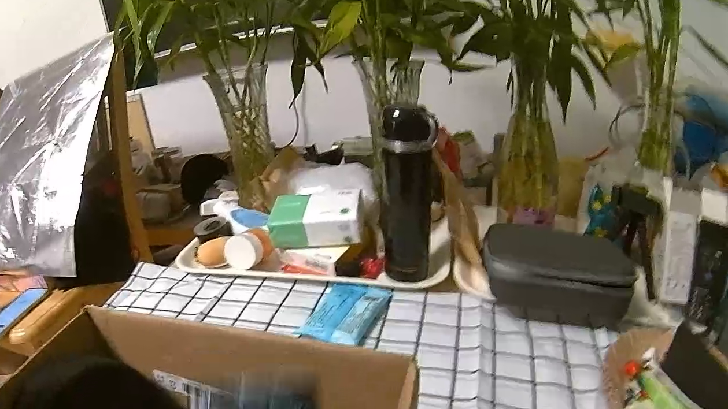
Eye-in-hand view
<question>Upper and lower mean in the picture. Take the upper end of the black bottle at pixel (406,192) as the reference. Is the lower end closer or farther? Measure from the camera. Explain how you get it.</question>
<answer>Ends: lower (402,281); upper (406,104)
Axis, upper to lower (right, down, forward): x=0.00, y=0.92, z=0.39
Result: Farther</answer>
